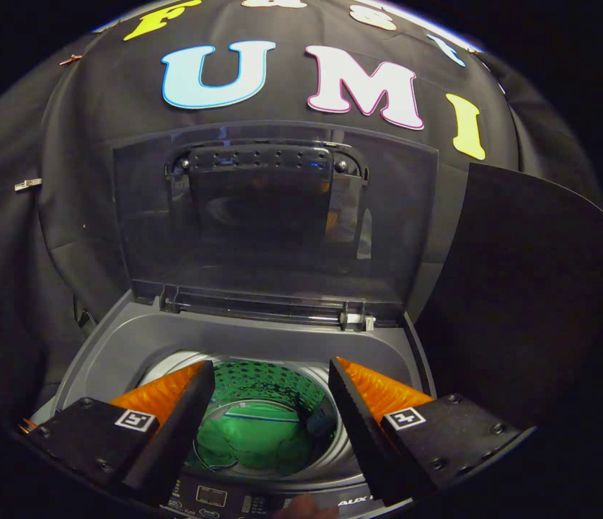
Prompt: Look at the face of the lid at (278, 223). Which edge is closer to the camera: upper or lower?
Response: The upper edge

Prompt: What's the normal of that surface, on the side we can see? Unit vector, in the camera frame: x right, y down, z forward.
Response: x=0.02, y=0.38, z=-0.92

